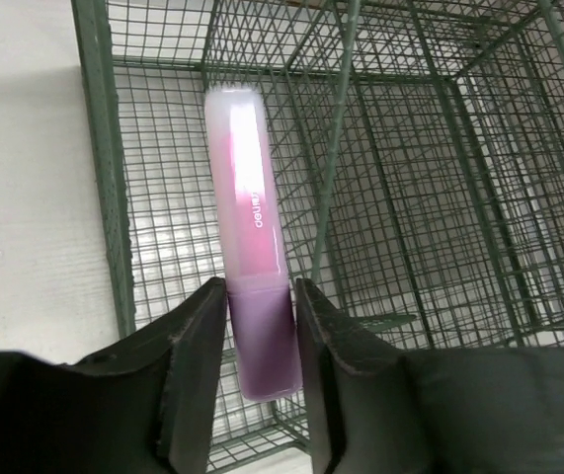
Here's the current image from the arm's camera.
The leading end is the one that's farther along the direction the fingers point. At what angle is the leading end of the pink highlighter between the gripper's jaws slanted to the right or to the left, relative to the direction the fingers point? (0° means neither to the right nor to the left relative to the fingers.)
left by 10 deg
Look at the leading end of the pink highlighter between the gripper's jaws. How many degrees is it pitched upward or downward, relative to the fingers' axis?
up by 35 deg
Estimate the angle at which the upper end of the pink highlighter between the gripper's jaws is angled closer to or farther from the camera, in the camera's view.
farther by 5 deg
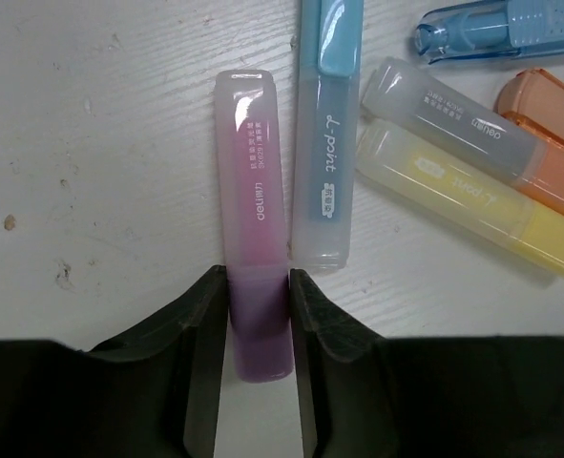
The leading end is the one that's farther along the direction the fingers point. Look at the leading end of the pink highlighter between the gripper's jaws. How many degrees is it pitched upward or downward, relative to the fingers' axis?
up by 41 deg
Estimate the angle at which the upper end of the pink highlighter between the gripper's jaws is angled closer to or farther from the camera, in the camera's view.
closer by 1 deg
